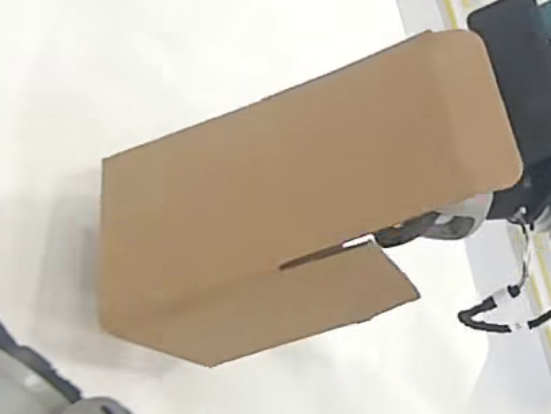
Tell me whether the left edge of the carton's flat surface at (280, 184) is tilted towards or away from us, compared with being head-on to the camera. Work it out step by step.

Normal (right, down, forward): (-0.53, -0.22, -0.82)
Result: away

